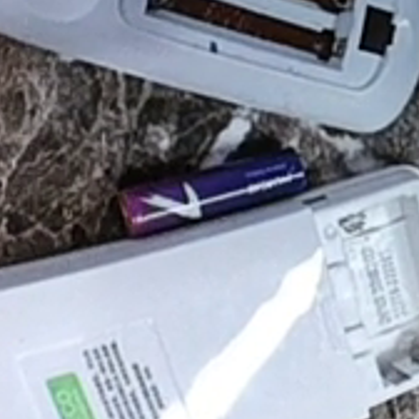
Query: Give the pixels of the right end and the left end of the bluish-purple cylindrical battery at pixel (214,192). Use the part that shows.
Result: (305,168) and (123,215)
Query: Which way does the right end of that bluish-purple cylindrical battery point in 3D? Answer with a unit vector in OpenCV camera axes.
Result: [0.93, -0.27, 0.25]
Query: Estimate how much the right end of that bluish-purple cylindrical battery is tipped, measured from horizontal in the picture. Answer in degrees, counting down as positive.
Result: -14
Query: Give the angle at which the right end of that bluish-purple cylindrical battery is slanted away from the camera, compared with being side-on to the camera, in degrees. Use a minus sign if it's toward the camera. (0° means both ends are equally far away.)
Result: 16
